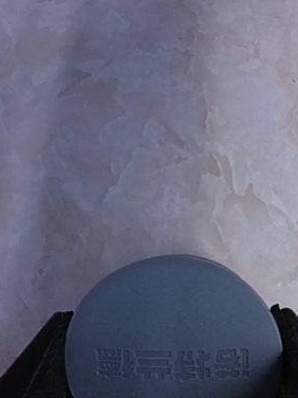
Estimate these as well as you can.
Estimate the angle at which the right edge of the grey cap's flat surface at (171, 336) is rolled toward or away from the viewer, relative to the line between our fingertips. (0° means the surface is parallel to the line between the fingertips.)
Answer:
toward by 2 deg
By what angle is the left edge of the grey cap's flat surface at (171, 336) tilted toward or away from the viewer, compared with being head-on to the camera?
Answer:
away by 2 deg
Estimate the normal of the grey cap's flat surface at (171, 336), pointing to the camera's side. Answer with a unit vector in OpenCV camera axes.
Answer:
[-0.09, -0.21, -0.97]
